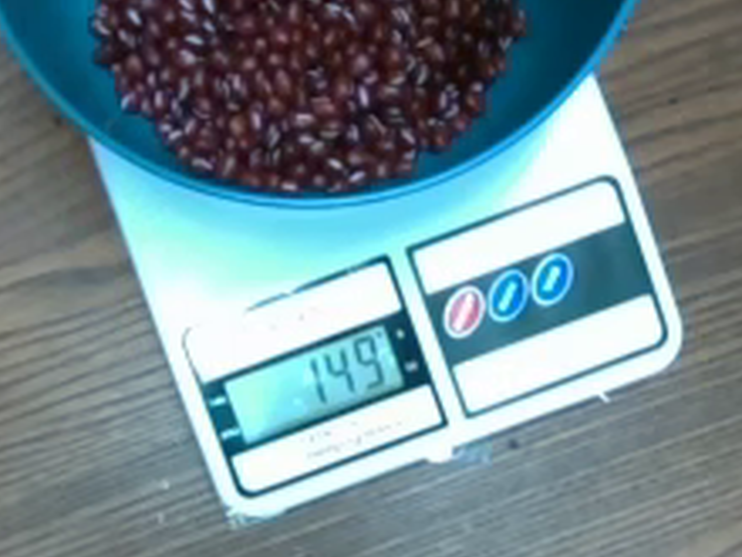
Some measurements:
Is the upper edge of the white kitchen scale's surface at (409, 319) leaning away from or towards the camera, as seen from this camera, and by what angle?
away by 2°
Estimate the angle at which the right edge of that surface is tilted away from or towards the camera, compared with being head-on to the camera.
away by 7°
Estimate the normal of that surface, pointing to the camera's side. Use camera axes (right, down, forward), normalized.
x=0.09, y=-0.07, z=-0.99
